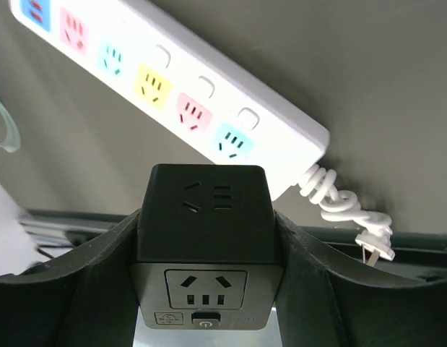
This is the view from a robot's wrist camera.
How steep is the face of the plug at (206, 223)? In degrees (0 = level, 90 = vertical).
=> 86°
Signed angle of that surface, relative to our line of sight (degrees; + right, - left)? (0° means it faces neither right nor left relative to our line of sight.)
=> 1
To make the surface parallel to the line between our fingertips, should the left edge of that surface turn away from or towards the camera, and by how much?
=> turn it away from the camera by 1°
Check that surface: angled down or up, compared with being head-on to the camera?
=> up
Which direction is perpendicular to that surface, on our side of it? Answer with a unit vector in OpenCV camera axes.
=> (0.06, -0.72, -0.70)
